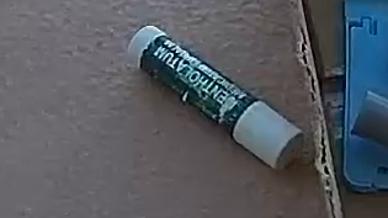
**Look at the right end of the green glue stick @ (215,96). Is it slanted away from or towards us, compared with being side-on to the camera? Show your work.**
Ends: right (295,157); left (134,36)
Axis, left to right (right, down, forward): x=0.72, y=0.55, z=-0.41
Result: Towards

